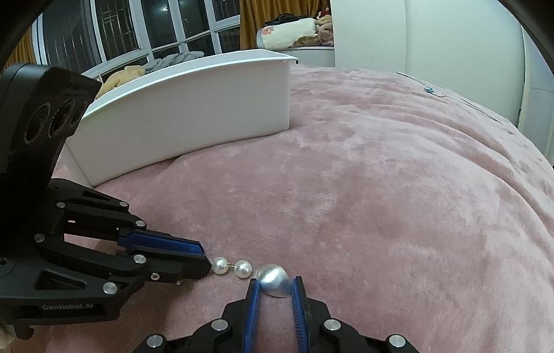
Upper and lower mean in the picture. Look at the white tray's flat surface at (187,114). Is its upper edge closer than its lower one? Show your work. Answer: Normal (right, down, forward): (0.26, 0.67, -0.70)
Result: yes
